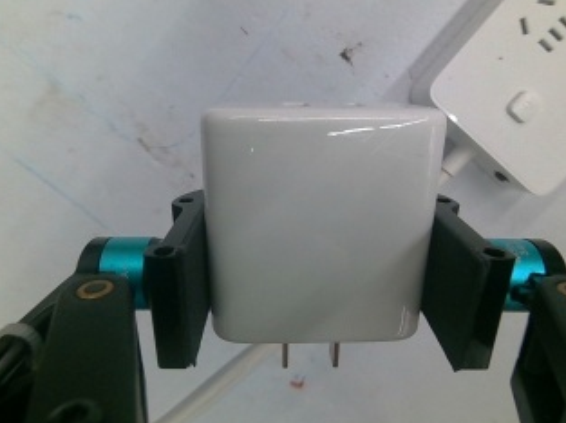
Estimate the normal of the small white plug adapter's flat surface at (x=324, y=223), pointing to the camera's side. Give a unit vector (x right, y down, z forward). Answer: (0.02, 0.29, -0.96)
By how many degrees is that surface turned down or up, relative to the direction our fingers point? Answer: 0°
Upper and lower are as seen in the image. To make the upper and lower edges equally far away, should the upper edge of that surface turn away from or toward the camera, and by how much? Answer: Turn it away from the camera by 19°
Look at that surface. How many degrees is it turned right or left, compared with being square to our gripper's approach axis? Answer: 0°
